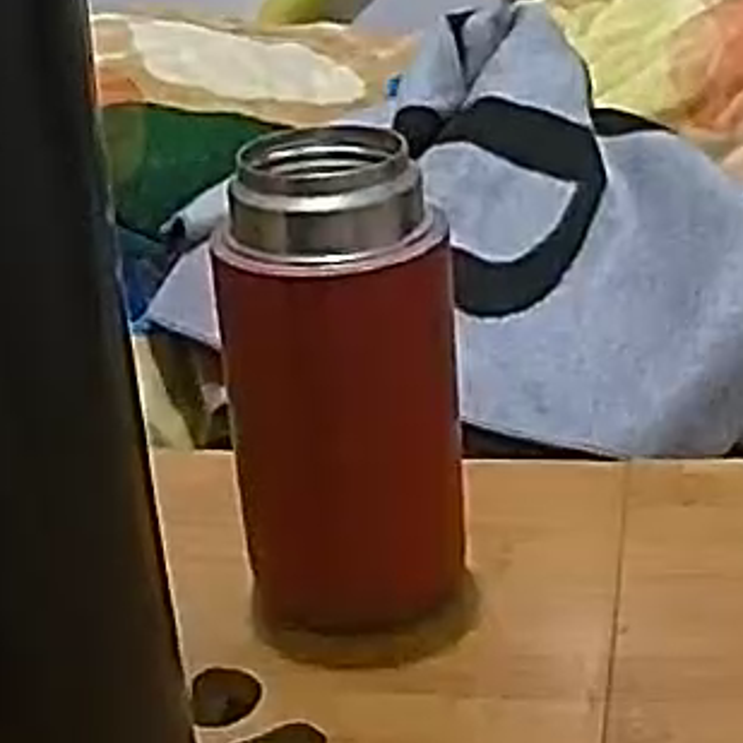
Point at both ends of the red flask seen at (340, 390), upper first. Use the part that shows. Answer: (311, 132) and (369, 646)
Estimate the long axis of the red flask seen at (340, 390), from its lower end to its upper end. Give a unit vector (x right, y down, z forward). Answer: (-0.09, -0.91, -0.41)
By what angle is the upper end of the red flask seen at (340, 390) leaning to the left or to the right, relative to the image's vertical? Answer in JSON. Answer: {"direction": "left", "degrees": 6}
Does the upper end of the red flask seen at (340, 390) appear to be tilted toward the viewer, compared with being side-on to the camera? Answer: yes
